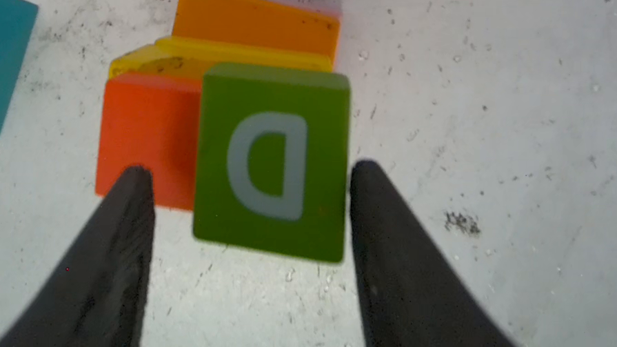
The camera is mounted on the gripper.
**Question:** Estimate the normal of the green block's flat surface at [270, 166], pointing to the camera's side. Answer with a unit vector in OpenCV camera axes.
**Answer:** [-0.04, 0.37, -0.93]

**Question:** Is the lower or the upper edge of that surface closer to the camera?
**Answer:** Upper.

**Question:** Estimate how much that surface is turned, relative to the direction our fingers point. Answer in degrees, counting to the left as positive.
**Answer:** 11

